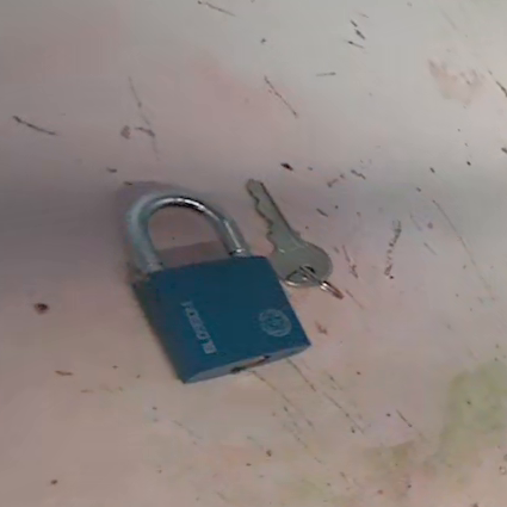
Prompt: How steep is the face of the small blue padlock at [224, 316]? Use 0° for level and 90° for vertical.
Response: 4°

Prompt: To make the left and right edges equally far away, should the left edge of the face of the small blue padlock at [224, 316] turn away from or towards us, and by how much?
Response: turn it away from us by 20°

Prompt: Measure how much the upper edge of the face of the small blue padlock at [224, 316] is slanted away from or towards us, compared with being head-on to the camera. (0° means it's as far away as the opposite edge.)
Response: away by 25°

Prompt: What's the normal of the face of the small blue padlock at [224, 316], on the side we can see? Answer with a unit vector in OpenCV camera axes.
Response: x=0.35, y=-0.44, z=-0.83

